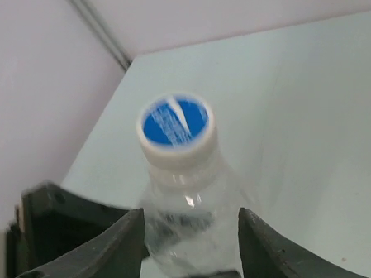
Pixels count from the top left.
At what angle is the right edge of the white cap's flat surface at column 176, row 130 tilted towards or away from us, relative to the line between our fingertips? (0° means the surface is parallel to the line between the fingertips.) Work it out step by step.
Normal (right, down, forward): (-0.13, -0.48, -0.87)
Line between the fingertips: (1.00, -0.01, -0.03)
Result: 6° towards
